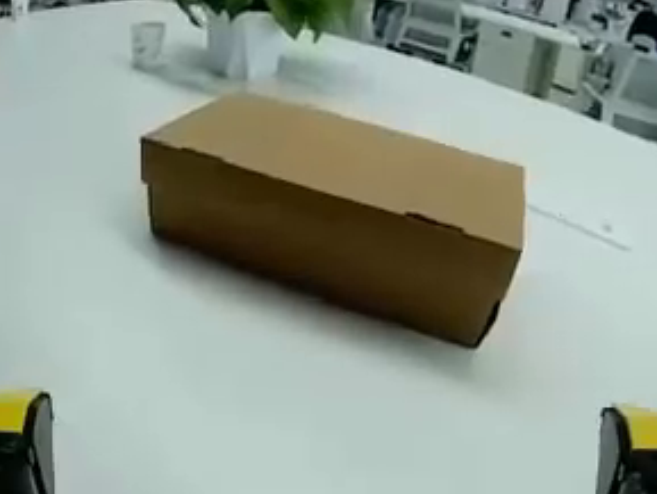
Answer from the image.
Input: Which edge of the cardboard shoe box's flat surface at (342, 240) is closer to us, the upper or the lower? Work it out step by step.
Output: Normal (right, down, forward): [-0.37, 0.51, -0.77]
Result: upper
